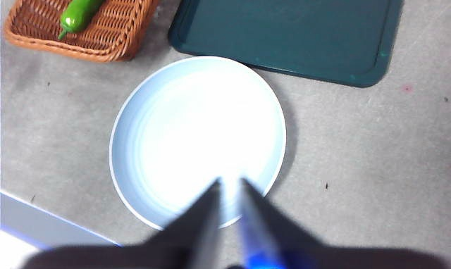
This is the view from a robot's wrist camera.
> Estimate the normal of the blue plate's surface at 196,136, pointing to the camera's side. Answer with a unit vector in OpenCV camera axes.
(-0.23, -0.28, -0.93)
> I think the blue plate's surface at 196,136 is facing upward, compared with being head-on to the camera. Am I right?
yes
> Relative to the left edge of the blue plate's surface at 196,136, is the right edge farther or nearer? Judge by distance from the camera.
nearer
